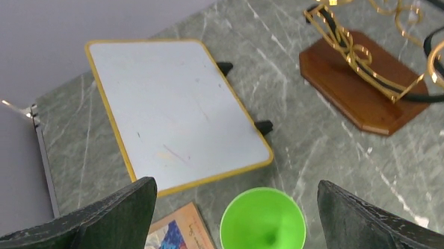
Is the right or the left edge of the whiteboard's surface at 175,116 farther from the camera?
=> right
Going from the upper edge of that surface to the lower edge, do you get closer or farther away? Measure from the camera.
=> closer
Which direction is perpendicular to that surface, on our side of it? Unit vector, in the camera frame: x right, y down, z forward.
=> [0.29, -0.65, -0.71]
